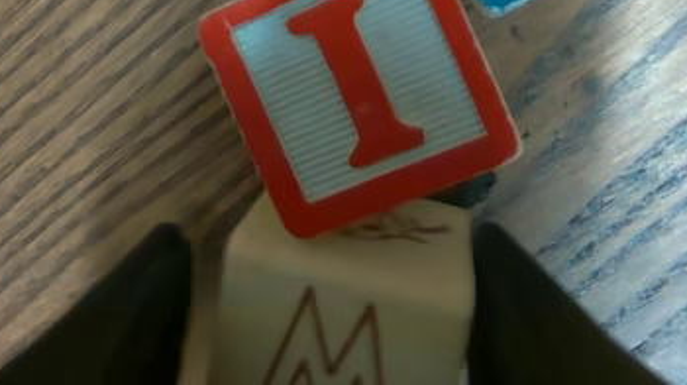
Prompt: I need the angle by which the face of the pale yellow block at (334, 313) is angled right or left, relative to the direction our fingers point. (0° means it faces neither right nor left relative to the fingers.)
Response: Left by 7°.

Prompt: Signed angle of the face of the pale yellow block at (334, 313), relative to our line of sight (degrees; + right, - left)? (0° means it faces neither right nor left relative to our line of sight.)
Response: -6

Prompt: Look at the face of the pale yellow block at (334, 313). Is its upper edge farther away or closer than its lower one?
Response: Closer.

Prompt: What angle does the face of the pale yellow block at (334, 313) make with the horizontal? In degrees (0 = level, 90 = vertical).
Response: 6°.

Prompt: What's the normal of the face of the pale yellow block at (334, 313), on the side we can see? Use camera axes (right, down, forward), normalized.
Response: [-0.07, 0.27, -0.96]

